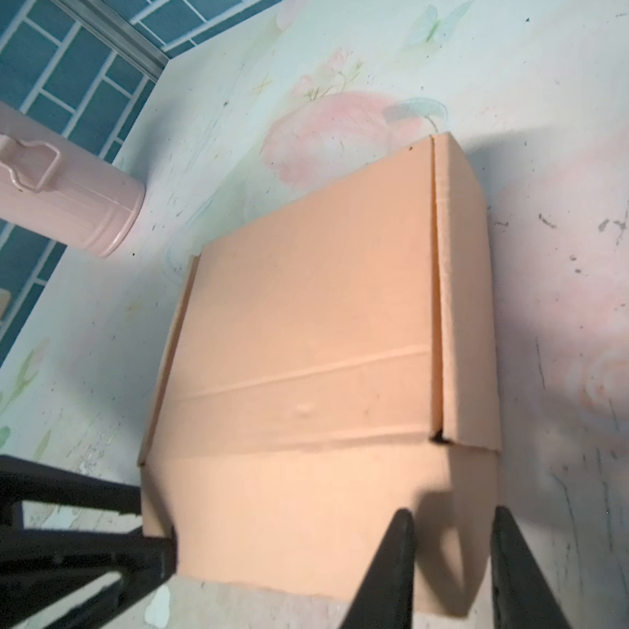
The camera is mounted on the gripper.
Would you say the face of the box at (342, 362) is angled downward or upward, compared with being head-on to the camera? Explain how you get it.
Normal (right, down, forward): x=-0.72, y=-0.35, z=-0.61
Result: Up

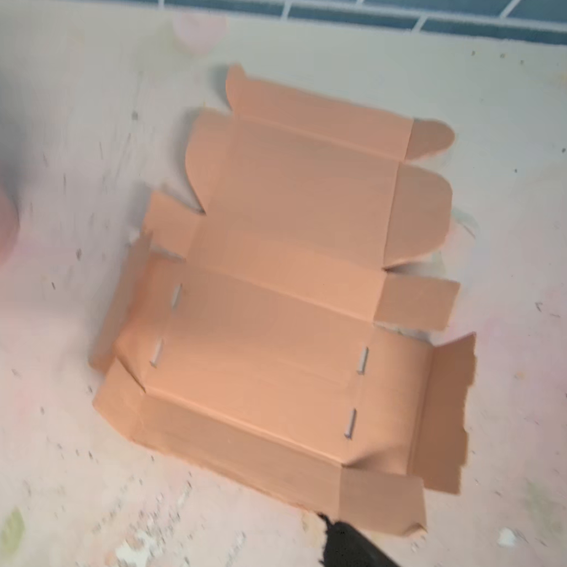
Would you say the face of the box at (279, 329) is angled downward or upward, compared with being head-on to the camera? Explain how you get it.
Normal (right, down, forward): x=0.29, y=-0.36, z=-0.88
Result: Up

